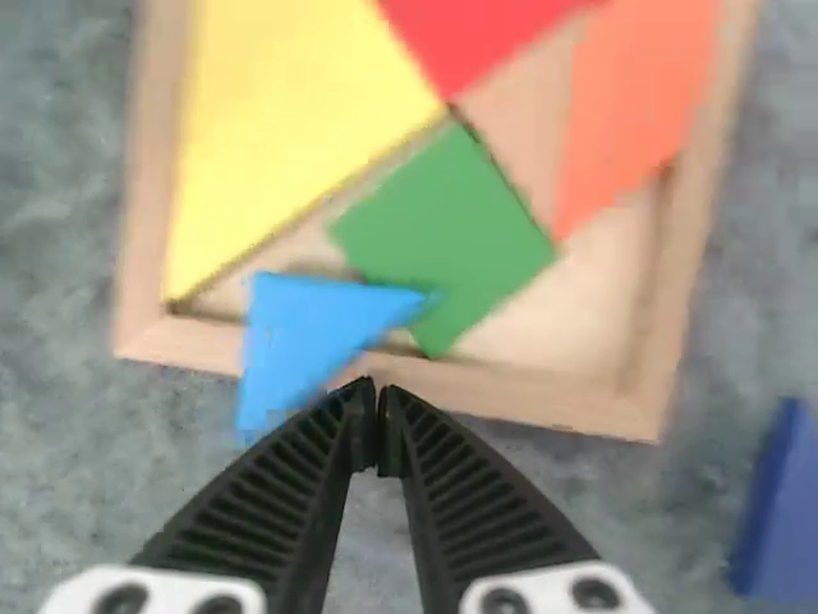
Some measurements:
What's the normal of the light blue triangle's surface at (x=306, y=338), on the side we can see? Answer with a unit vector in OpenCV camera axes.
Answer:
(0.04, 0.12, -0.99)
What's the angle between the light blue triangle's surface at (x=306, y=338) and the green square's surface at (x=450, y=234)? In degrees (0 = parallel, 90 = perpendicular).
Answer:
1°
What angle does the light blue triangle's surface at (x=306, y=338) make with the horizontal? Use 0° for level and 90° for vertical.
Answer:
1°
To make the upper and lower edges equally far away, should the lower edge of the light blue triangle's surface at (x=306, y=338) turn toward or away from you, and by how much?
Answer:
turn it toward me by 10°
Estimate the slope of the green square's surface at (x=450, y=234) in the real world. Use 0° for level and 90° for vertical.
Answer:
1°
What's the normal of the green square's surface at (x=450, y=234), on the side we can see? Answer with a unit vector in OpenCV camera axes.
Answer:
(0.07, 0.13, -0.99)
